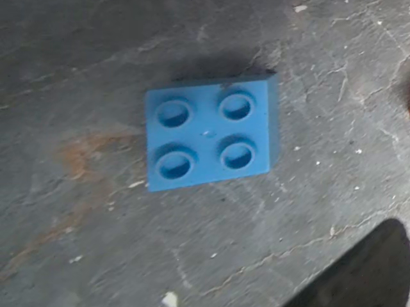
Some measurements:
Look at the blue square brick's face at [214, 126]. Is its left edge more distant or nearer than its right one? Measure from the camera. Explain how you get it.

Normal (right, down, forward): x=-0.23, y=0.25, z=-0.94
Result: More distant.

